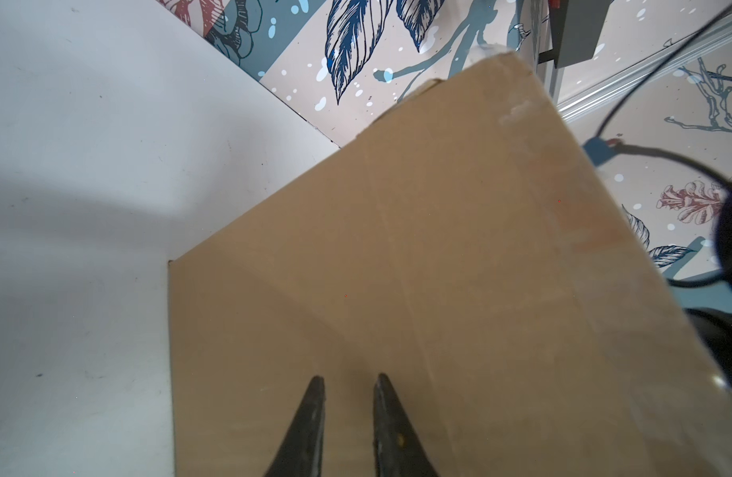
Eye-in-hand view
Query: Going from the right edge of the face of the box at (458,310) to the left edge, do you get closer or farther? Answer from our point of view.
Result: Farther
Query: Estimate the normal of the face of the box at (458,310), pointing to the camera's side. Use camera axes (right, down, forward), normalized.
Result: x=-0.45, y=-0.17, z=-0.88
